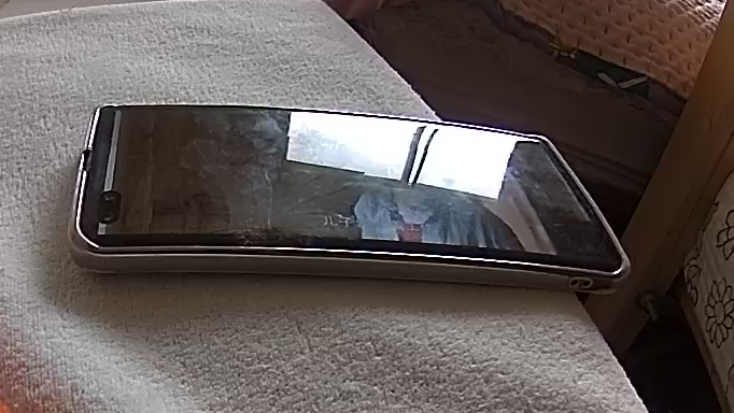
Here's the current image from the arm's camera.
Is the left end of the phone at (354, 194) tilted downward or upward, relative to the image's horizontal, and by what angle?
Upward by 6 deg
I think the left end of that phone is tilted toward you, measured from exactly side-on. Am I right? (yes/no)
Yes
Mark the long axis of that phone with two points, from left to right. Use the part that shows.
(72, 180) and (631, 238)
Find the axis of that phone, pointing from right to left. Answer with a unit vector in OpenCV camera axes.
x=-0.97, y=-0.08, z=-0.23
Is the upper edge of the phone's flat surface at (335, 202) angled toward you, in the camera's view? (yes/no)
No
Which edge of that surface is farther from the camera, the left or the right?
The right edge
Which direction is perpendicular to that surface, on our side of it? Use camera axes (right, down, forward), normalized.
x=0.21, y=-0.77, z=-0.60
